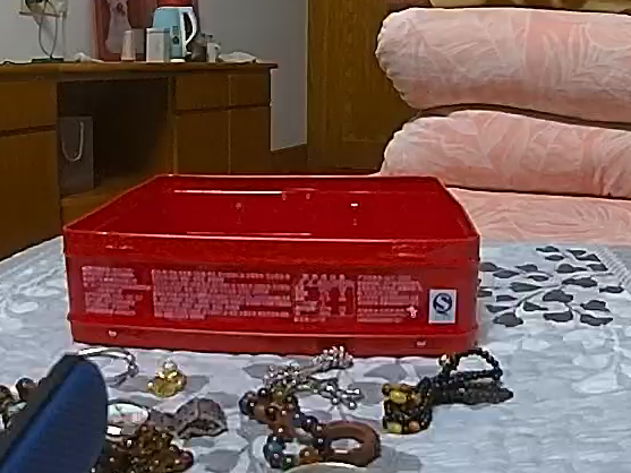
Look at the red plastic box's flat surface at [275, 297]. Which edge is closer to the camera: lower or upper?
the upper edge
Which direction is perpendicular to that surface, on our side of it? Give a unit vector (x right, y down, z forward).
x=-0.06, y=0.22, z=-0.97
